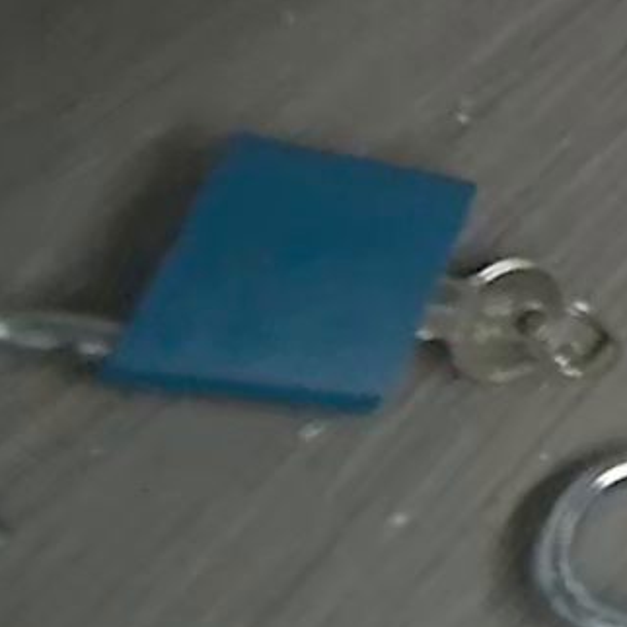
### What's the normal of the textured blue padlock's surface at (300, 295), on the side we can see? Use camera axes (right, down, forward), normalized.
[0.16, -0.24, -0.96]

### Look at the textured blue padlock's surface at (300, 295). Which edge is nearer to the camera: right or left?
The left edge

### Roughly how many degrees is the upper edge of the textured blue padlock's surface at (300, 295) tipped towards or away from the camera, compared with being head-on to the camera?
Away from the camera by 14°

